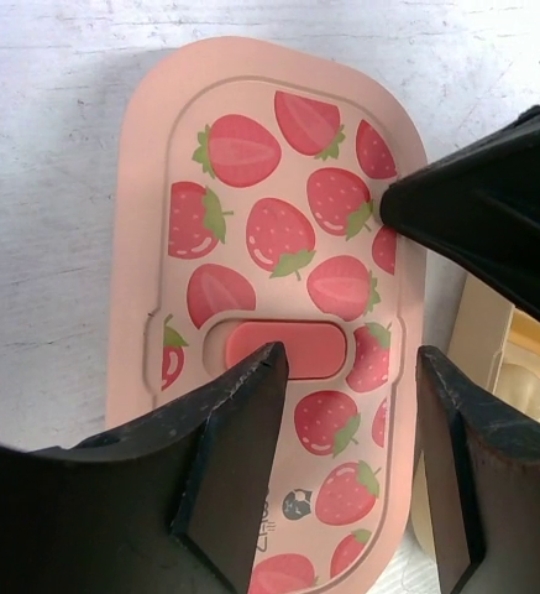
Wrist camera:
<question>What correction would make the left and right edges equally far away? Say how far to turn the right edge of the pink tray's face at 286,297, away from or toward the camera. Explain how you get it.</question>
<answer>Normal (right, down, forward): (0.28, 0.04, -0.96)
Result: Turn it 18 deg toward the camera.</answer>
